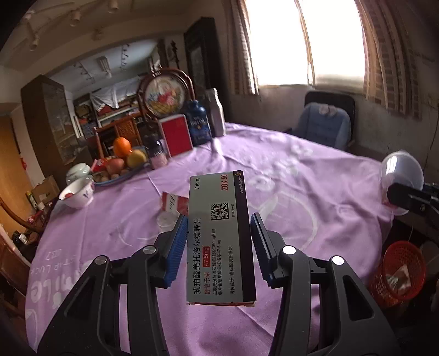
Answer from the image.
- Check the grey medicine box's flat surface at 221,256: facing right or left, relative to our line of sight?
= left
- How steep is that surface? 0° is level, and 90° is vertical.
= 18 degrees
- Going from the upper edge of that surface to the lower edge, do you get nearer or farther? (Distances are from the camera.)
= nearer
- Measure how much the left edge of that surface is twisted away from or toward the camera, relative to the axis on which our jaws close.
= 10 degrees away
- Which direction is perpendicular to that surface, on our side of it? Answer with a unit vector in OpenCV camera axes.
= x=-0.16, y=-0.65, z=-0.75
